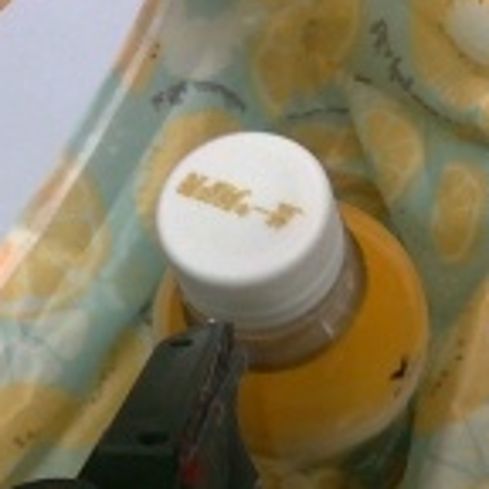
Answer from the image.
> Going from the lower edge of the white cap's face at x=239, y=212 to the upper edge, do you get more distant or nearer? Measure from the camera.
More distant
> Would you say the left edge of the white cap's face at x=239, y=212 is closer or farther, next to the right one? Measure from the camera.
Farther
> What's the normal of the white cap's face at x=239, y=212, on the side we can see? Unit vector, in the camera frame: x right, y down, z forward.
x=-0.21, y=-0.47, z=-0.86
